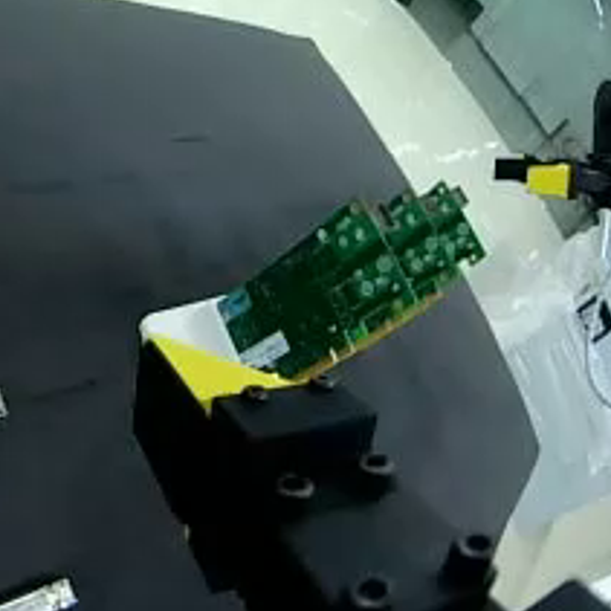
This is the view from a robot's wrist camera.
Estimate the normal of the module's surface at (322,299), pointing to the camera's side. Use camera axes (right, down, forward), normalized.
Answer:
(-0.49, 0.18, -0.86)
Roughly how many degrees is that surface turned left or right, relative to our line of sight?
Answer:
Left by 28 deg
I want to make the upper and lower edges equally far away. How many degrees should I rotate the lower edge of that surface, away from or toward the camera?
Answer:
Turn it toward the camera by 11 deg
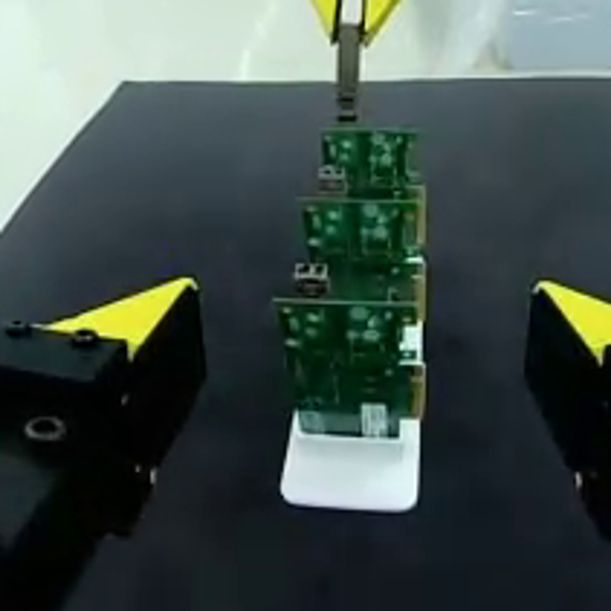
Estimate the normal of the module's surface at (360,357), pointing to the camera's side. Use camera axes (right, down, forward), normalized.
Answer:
(-0.14, 0.71, -0.69)
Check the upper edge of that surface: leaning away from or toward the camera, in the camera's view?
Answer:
Toward the camera
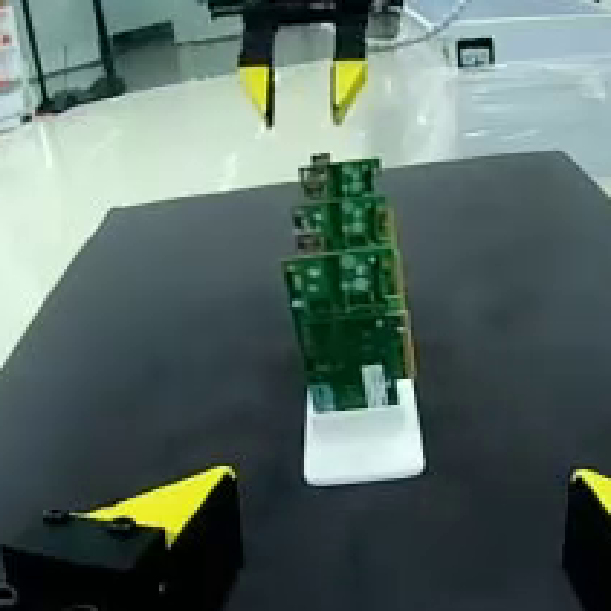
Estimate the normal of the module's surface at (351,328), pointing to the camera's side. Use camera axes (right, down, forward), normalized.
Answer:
(-0.05, 0.51, -0.86)
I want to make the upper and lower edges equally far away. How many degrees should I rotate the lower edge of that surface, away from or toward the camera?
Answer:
Turn it toward the camera by 33 deg
